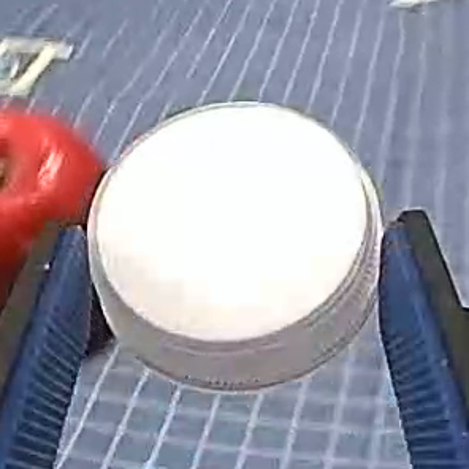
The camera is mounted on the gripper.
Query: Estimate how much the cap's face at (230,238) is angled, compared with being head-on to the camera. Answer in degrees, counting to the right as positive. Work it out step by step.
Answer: Normal (right, down, forward): x=-0.09, y=-0.45, z=-0.89
Result: -6
